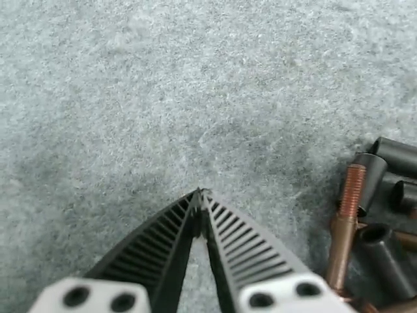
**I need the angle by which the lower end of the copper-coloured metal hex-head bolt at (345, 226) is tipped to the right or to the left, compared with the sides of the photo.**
Left by 12 deg

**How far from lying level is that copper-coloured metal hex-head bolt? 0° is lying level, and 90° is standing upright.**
13 deg

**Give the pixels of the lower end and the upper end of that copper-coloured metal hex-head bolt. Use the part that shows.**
(331, 290) and (359, 164)

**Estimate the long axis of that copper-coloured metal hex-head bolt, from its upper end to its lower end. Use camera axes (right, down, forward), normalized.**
x=-0.29, y=0.95, z=-0.15

